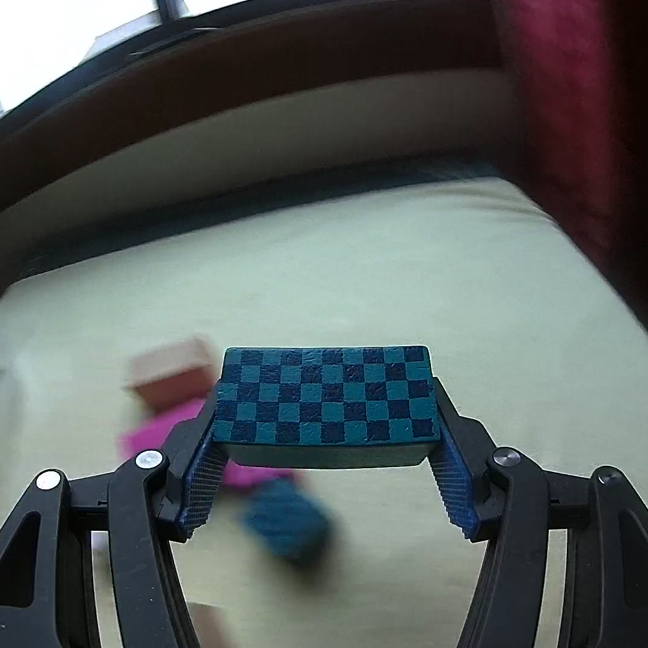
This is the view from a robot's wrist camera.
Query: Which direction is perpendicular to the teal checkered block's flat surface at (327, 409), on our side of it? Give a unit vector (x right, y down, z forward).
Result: x=-0.04, y=-0.56, z=-0.83
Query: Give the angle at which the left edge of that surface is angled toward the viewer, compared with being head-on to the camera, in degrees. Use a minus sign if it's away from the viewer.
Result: -2
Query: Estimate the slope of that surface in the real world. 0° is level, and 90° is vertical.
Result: 15°
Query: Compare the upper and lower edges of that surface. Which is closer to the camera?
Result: the lower edge
